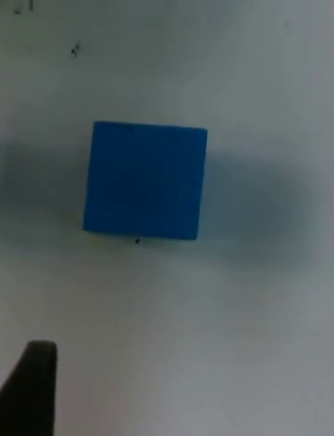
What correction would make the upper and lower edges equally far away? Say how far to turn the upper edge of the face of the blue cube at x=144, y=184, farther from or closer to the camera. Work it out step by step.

Normal (right, down, forward): (0.10, -0.07, -0.99)
Result: turn it 7 degrees closer to the camera

